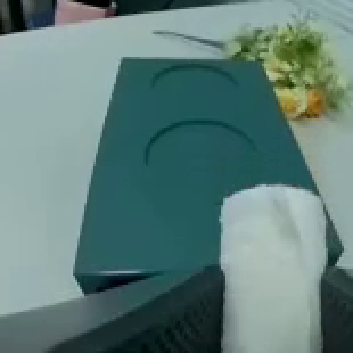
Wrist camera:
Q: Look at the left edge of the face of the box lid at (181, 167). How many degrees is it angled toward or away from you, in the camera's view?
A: 0 deg
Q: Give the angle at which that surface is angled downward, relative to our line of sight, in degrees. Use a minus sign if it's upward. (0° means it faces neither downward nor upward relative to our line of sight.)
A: -45
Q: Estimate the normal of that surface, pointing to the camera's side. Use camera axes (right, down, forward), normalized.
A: x=-0.02, y=-0.69, z=-0.72
